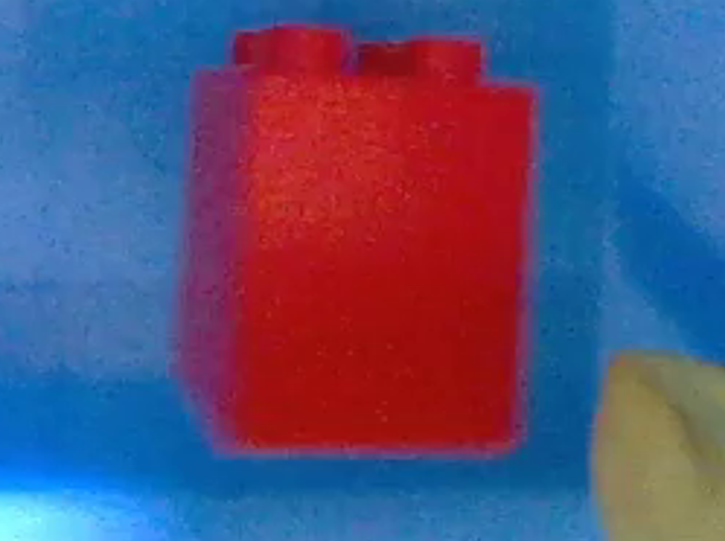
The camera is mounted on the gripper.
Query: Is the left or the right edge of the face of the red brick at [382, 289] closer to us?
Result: left
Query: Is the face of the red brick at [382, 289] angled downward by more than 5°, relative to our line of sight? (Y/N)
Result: Y
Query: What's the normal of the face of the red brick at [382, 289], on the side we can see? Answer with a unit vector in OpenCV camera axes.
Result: [0.17, 0.24, -0.96]
